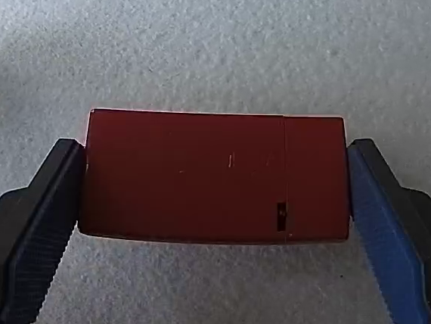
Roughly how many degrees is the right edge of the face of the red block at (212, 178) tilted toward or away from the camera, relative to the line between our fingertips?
Toward the camera by 1°.
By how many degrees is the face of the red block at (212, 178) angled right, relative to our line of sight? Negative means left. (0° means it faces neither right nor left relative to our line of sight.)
-1
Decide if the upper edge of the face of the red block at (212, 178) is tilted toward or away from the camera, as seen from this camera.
Away from the camera.
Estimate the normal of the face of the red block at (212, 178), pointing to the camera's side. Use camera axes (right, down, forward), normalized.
x=-0.01, y=-0.21, z=-0.98
